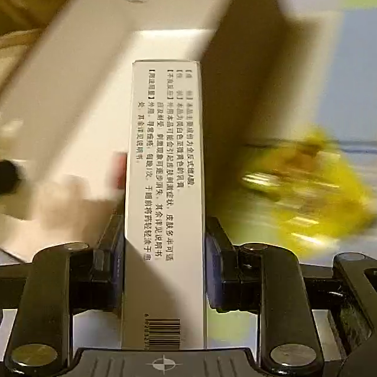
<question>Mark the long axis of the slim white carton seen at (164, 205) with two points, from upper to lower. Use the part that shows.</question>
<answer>(169, 59) and (159, 351)</answer>
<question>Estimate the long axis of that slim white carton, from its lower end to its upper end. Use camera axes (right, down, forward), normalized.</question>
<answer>x=0.01, y=-0.95, z=0.32</answer>
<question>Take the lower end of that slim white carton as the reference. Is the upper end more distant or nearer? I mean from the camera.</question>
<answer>More distant</answer>
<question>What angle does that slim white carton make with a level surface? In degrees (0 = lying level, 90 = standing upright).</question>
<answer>11 degrees</answer>
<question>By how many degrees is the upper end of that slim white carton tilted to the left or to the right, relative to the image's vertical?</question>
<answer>Right by 2 degrees</answer>
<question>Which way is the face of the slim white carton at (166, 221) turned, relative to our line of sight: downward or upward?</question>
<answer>Up</answer>
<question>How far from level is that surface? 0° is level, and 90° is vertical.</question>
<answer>32 degrees</answer>
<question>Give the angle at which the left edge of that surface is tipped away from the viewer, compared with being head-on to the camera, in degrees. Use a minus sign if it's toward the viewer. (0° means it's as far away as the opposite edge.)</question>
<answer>0</answer>
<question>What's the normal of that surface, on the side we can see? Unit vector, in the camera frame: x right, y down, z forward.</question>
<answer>x=0.05, y=-0.32, z=-0.95</answer>
